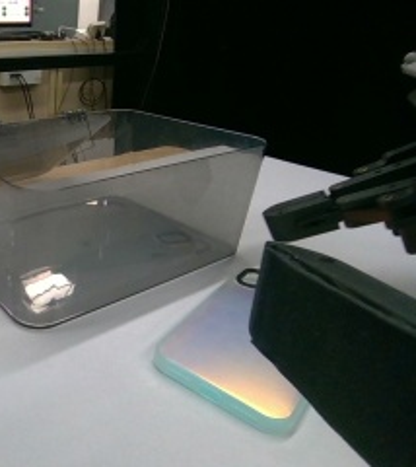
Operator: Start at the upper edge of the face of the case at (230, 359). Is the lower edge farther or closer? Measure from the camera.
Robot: closer
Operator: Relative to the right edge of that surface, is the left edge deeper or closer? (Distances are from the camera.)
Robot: closer
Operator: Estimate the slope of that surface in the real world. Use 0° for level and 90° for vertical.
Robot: 3 deg
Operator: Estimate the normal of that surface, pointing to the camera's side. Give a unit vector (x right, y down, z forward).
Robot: (0.20, -0.91, -0.37)
